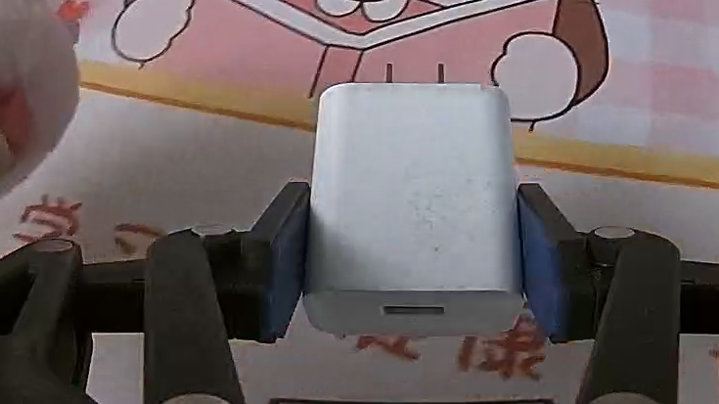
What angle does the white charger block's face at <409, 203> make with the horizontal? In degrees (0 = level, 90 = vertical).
6 deg.
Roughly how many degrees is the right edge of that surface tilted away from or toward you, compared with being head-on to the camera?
1 deg toward.
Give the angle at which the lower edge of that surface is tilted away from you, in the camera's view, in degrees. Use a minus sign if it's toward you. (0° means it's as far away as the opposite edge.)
-26
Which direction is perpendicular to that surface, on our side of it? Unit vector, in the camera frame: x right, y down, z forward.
x=-0.08, y=-0.44, z=-0.89
